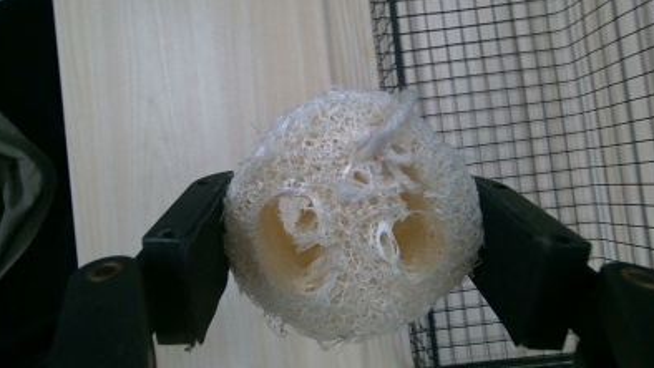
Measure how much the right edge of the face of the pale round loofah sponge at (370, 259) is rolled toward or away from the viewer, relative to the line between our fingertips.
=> 0 degrees
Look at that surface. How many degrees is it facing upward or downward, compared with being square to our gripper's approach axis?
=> up by 7 degrees
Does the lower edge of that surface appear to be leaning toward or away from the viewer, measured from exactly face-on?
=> away
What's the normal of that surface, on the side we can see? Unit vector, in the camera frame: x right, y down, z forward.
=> (0.05, 0.23, -0.97)
